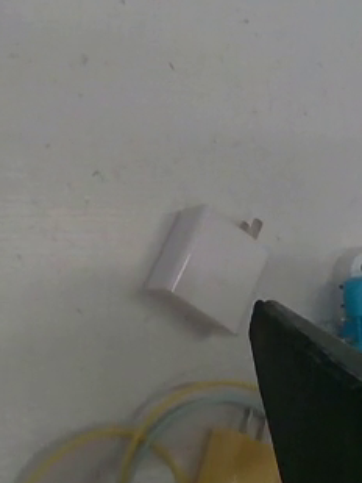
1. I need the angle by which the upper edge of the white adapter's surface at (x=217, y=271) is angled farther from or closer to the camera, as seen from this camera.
Farther from the camera by 4°.
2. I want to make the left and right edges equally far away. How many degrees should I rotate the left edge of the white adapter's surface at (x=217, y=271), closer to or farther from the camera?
Turn it farther from the camera by 33°.
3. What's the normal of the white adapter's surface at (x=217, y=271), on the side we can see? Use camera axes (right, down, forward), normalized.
(0.49, -0.11, -0.87)
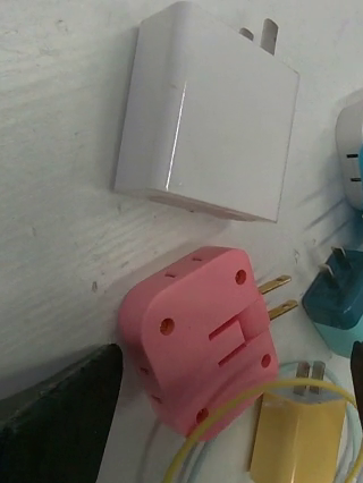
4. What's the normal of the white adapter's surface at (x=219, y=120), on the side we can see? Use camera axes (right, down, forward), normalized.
(0.55, 0.05, -0.84)
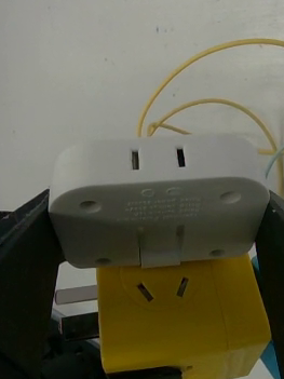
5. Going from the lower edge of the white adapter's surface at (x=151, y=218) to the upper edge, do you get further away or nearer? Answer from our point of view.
Nearer.
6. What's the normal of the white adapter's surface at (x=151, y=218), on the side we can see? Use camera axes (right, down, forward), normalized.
(0.05, 0.80, -0.60)
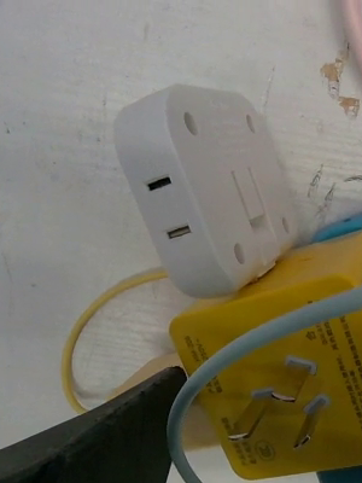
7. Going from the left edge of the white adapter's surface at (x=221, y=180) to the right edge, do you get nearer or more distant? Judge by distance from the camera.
More distant.
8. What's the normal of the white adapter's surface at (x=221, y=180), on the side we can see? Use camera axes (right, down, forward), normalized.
(0.80, -0.28, -0.52)
